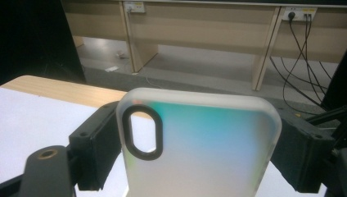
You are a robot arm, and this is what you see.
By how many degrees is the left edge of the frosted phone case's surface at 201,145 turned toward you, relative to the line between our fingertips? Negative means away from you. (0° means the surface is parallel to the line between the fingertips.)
-6
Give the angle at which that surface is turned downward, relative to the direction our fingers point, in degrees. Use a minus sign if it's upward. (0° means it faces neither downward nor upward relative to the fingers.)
8
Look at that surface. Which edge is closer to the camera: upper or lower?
Upper
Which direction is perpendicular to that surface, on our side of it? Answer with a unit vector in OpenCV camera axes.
(-0.10, 0.43, -0.90)
